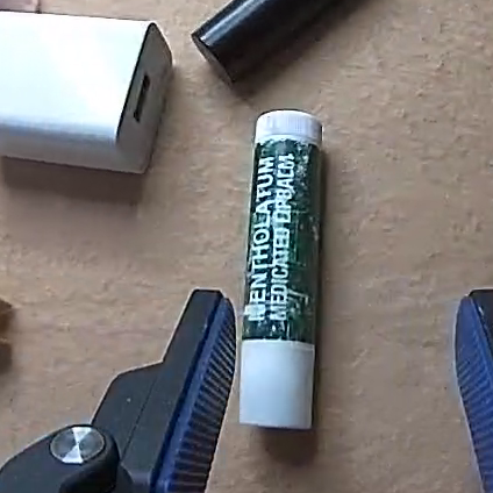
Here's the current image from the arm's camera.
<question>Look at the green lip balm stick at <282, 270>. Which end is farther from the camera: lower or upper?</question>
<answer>the upper end</answer>
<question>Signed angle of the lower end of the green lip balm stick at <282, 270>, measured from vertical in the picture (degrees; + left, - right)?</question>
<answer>3</answer>
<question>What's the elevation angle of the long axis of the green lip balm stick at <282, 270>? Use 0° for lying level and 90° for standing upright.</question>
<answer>1 degree</answer>
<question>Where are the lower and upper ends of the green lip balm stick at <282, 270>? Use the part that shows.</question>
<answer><276, 430> and <291, 110></answer>
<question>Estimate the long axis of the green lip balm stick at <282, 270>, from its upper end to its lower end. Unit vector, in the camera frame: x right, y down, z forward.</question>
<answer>(-0.07, 0.97, -0.22)</answer>
